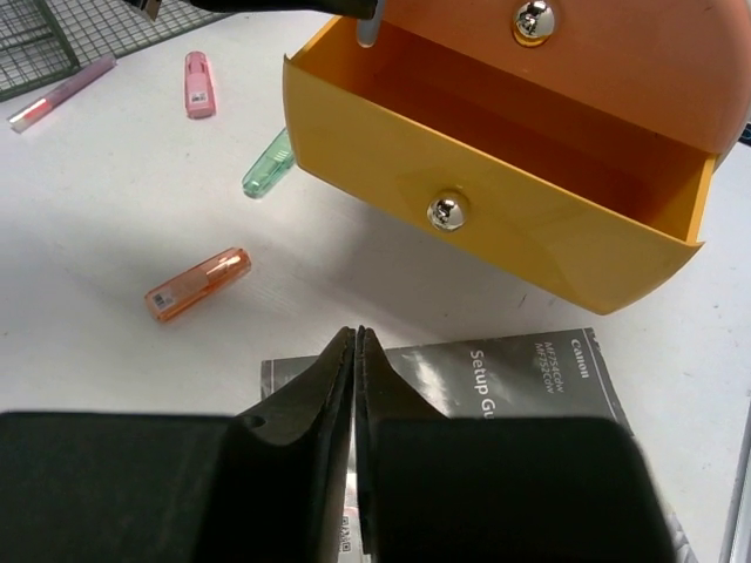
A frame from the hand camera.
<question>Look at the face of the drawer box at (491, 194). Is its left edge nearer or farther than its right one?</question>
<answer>farther</answer>
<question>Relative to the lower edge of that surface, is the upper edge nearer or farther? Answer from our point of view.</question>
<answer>nearer</answer>
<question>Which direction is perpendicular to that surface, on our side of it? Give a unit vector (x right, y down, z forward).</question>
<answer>[-0.48, 0.75, -0.46]</answer>
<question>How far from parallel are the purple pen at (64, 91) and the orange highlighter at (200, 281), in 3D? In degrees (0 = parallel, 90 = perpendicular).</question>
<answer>15°</answer>
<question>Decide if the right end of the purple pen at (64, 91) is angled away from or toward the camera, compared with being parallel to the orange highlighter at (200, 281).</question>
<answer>away</answer>
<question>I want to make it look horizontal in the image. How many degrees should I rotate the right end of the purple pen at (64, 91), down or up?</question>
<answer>turn it 34° down</answer>
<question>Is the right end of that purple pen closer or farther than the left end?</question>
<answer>farther</answer>
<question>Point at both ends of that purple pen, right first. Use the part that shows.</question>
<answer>(114, 57) and (11, 127)</answer>
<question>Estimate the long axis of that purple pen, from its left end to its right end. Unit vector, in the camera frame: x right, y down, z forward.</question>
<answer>[0.58, -0.72, 0.38]</answer>
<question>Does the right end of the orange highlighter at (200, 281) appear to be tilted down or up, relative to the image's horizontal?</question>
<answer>up</answer>
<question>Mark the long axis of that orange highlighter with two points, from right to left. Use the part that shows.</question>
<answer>(247, 253) and (150, 311)</answer>
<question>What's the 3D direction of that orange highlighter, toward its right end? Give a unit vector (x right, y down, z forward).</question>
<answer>[0.75, -0.53, 0.38]</answer>
